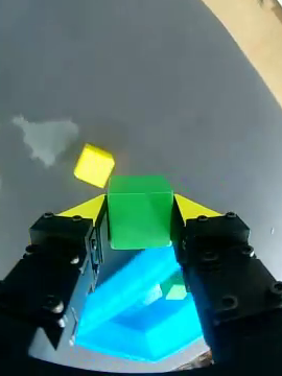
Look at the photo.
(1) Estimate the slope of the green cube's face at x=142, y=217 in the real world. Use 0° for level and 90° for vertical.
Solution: 6°
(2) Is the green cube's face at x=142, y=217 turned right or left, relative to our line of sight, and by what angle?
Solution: 6° right
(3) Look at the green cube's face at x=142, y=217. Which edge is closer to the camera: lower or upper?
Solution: Upper
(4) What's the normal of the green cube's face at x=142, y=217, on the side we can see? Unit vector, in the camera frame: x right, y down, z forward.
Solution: (0.09, 0.24, -0.97)
